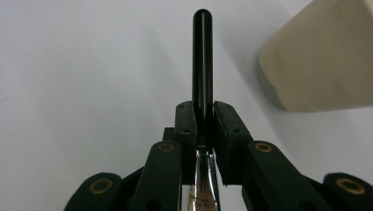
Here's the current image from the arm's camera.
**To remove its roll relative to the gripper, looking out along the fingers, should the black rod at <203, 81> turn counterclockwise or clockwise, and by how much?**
Turn it 1° clockwise.

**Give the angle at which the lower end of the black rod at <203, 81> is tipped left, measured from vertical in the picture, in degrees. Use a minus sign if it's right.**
0

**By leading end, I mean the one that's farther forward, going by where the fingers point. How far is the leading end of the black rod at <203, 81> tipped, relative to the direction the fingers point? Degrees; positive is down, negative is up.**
-72

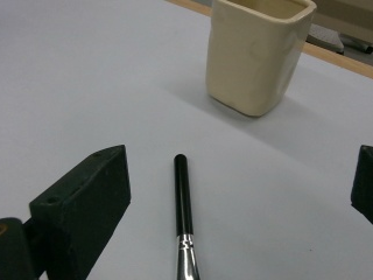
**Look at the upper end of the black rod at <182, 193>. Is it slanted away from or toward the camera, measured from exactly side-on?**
Away from the camera.

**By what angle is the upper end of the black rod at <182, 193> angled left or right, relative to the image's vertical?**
3° left.

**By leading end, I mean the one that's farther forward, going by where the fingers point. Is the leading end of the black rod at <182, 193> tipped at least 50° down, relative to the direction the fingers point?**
No.

